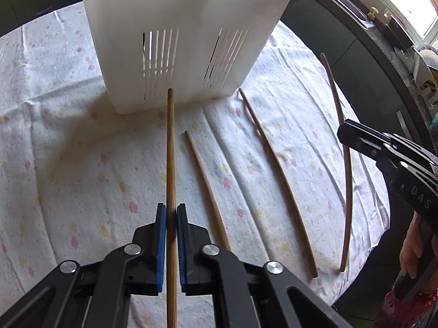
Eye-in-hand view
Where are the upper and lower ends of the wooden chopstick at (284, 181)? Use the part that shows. (237, 89) and (314, 277)
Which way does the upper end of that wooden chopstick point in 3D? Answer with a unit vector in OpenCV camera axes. [-0.39, -0.90, 0.17]
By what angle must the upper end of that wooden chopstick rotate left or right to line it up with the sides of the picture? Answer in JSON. {"turn": "right", "degrees": 22}
